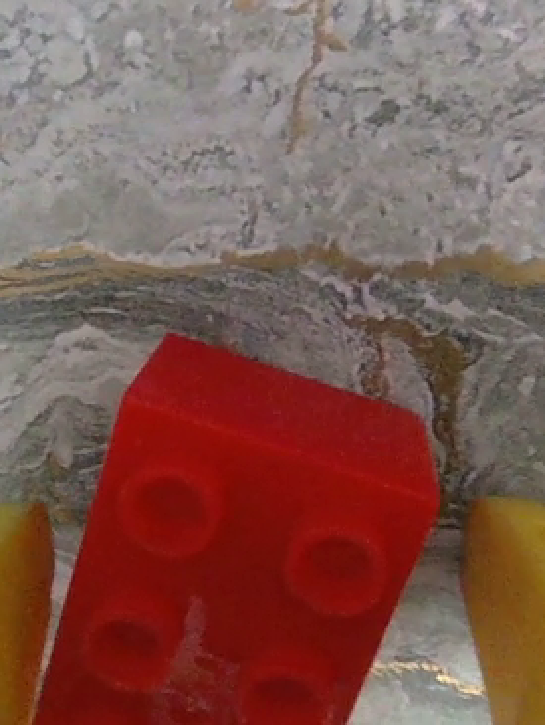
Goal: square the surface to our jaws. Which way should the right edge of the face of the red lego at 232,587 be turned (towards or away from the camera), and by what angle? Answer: turn it away from the camera by 3°
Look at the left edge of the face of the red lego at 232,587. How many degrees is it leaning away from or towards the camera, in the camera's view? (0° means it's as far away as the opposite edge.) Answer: away by 6°
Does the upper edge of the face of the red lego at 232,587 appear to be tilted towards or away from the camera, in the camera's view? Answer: towards
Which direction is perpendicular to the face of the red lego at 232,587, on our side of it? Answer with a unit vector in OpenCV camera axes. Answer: [-0.04, 0.36, -0.93]
